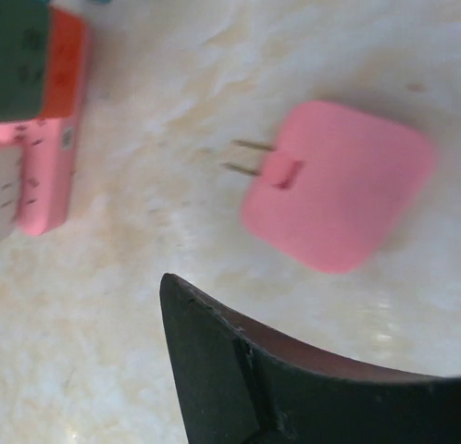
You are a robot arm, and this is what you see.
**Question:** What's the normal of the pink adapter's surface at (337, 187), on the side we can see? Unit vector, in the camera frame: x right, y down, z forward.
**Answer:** x=-0.44, y=0.12, z=-0.89

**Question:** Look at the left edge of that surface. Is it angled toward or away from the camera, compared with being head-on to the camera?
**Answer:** Away.

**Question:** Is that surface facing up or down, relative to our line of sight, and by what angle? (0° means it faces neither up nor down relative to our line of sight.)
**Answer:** 3° down.

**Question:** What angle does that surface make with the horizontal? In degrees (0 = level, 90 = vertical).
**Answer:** 2°.

